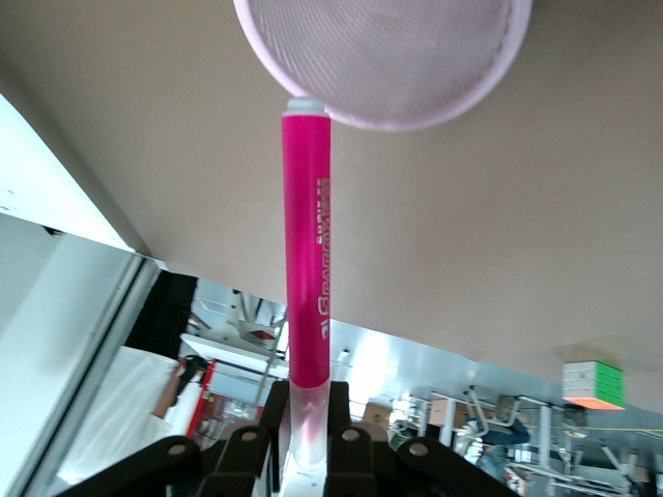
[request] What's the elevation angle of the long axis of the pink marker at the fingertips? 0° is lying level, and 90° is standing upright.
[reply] 46°
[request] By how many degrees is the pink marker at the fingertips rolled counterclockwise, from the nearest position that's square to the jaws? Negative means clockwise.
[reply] -2
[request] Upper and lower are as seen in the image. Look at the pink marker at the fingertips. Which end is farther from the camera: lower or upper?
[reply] The lower end
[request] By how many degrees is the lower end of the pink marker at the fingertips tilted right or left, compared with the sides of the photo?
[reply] 0°
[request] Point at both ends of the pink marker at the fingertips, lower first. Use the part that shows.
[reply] [309, 469] and [307, 97]
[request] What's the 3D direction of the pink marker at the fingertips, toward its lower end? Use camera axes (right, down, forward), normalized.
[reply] (-0.01, 0.96, 0.29)
